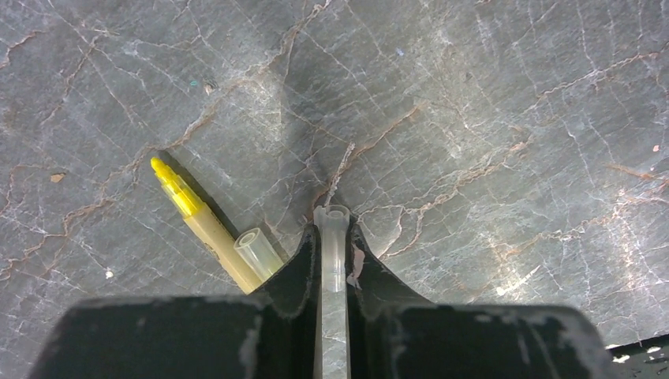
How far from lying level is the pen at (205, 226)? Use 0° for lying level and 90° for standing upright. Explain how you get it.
Ends: lower (254, 290); upper (153, 157)
Axis, upper to lower (right, down, forward): (0.48, 0.82, 0.31)
Up: (0.00, 0.45, -0.89)
Result: 5 degrees.
